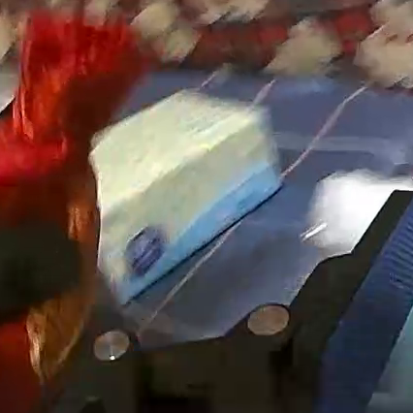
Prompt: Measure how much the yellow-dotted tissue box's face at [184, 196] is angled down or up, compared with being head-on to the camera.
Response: Down by 17 deg.

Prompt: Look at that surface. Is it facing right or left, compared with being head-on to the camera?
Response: Right.

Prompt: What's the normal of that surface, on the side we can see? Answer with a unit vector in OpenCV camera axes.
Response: [0.59, 0.25, -0.76]

